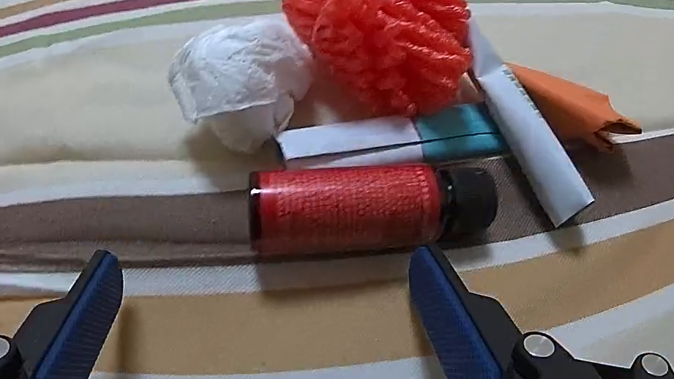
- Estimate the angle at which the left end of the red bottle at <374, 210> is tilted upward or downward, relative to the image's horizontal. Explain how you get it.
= Ends: left <249, 215>; right <498, 200>
Result: 4 degrees downward
